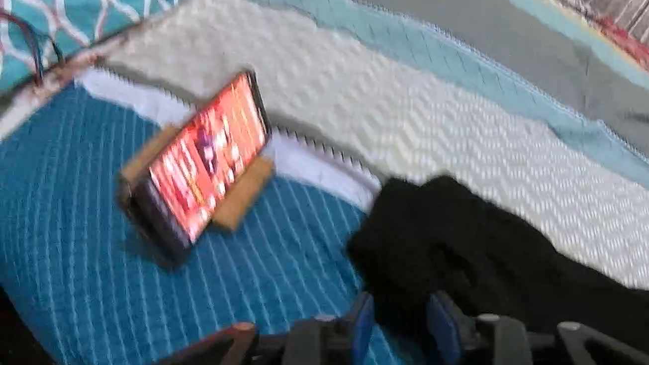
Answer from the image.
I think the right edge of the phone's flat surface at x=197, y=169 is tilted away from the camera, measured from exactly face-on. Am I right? Yes
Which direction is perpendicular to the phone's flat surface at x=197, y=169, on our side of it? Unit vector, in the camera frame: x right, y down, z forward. (0.91, 0.08, -0.40)
